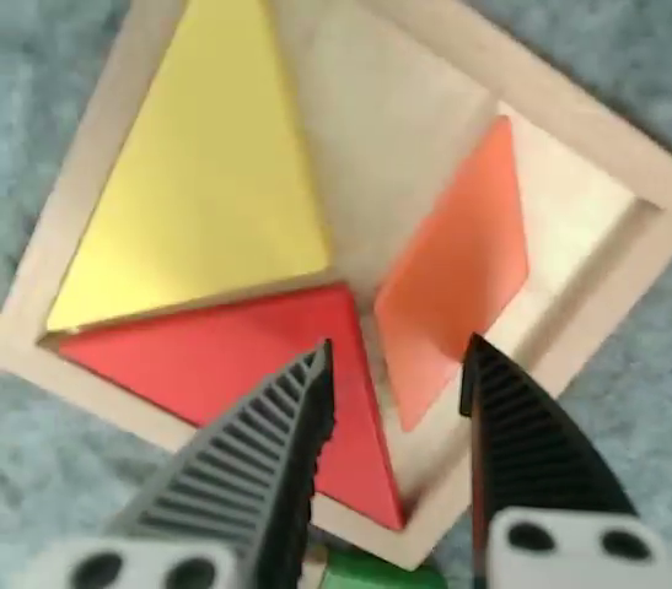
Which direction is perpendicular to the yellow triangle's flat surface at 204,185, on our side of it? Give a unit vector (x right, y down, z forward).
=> [-0.10, 0.38, -0.92]
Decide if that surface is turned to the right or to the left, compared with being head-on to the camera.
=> To the left
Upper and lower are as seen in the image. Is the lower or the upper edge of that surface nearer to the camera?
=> The upper edge
